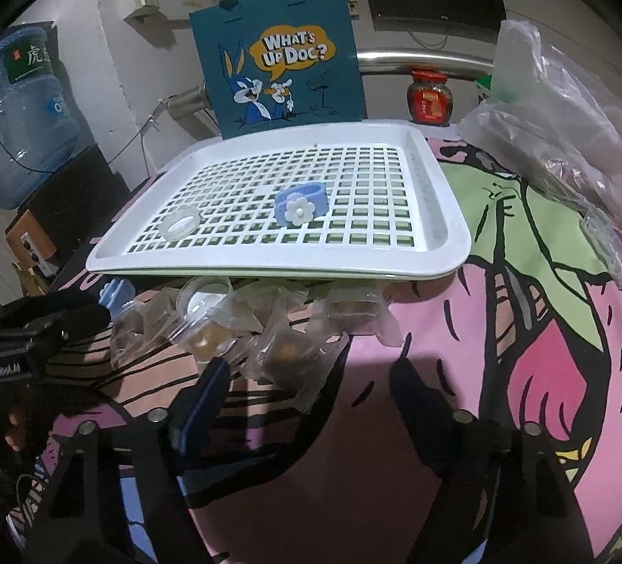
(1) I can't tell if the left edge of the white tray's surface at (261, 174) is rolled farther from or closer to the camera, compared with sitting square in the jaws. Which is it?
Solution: farther from the camera
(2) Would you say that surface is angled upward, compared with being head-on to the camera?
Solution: yes
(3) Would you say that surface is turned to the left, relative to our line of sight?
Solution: yes
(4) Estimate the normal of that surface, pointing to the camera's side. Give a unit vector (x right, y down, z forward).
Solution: (-0.16, -0.66, -0.73)
